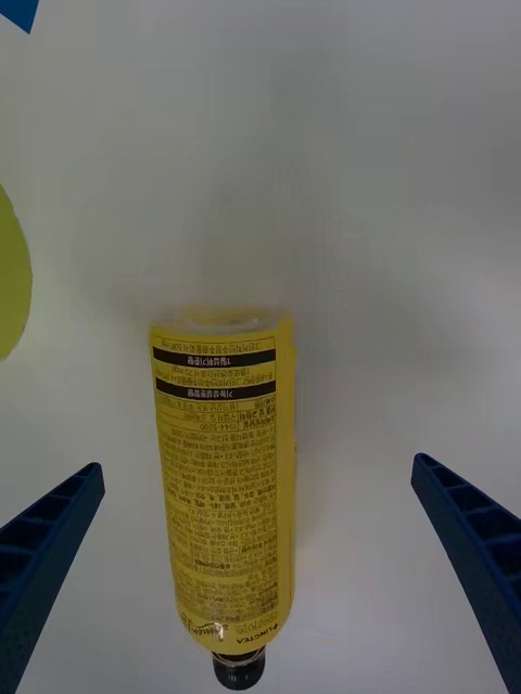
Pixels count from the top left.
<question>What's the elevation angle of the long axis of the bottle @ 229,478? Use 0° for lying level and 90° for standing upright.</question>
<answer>0°</answer>
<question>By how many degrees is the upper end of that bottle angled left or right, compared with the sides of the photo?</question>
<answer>left by 3°</answer>
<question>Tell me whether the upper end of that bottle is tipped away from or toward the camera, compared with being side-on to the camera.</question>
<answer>toward</answer>
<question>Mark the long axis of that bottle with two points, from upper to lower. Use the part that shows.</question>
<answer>219,308 and 241,689</answer>
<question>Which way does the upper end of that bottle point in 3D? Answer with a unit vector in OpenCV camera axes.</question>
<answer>x=-0.03, y=-0.96, z=-0.27</answer>
